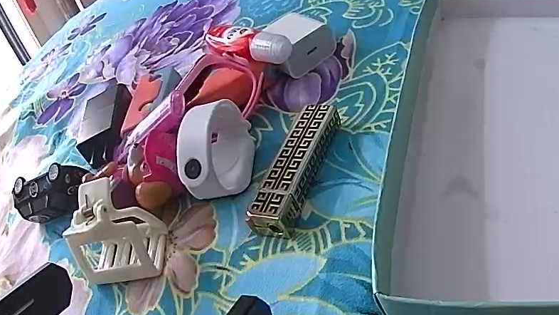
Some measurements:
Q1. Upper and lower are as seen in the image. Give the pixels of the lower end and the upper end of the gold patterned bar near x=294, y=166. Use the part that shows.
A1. x=264, y=235 and x=328, y=97

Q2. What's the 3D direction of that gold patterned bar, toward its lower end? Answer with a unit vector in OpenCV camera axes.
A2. x=-0.37, y=0.73, z=-0.58

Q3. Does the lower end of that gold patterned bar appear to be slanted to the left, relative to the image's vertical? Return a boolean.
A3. true

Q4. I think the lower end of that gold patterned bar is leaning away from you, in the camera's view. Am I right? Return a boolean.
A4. false

